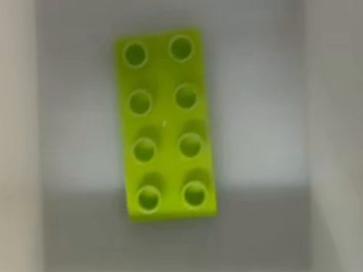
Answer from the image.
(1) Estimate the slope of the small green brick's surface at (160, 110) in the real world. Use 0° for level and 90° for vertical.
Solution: 2°
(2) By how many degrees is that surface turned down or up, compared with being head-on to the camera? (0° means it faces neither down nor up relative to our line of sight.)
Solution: up by 6°
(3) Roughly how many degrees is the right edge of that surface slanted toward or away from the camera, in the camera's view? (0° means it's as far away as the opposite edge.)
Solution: away by 2°
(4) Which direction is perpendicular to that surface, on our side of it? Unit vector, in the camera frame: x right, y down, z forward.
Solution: (0.08, -0.06, -0.99)
